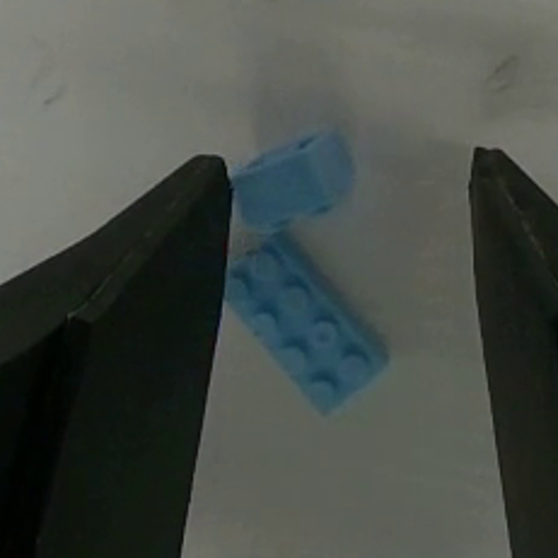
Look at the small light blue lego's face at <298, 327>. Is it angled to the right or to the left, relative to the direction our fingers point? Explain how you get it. Normal (right, down, forward): x=-0.33, y=0.36, z=-0.87
Fingers: x=0.05, y=-0.89, z=0.44
Result: to the left
